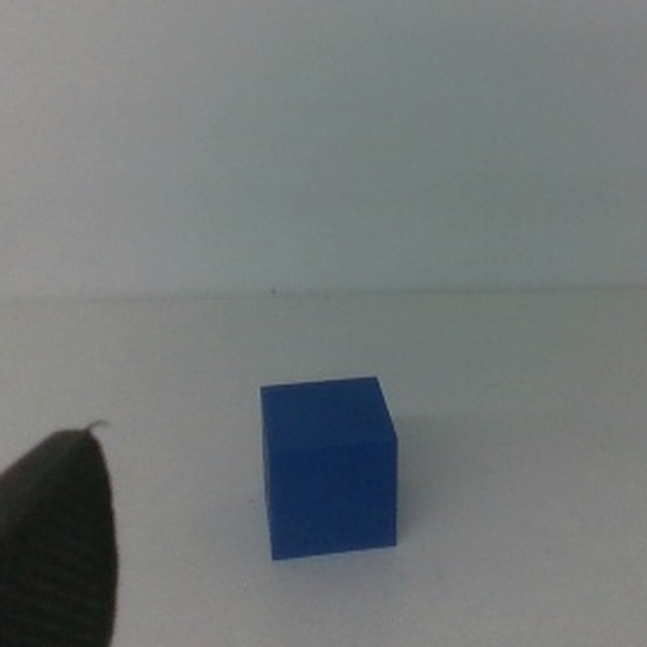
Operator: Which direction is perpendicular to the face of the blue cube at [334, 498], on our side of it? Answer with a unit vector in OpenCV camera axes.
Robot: x=0.14, y=0.52, z=-0.84
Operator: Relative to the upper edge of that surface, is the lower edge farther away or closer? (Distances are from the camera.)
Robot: farther away
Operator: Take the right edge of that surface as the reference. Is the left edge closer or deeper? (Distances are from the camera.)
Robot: closer
